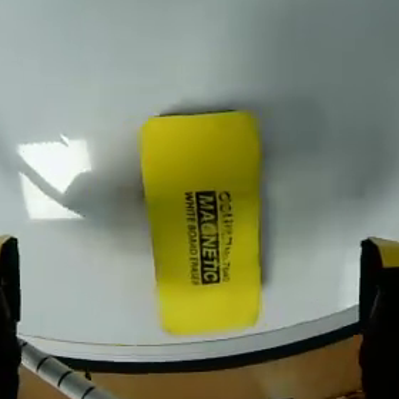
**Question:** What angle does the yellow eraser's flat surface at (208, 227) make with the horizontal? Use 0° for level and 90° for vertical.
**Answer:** 3 degrees

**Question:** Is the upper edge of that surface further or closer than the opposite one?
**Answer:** closer

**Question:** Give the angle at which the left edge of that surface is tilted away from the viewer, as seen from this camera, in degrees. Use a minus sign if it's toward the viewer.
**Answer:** -5

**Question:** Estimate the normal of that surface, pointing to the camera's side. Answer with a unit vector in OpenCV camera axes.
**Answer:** (0.05, 0.25, -0.97)

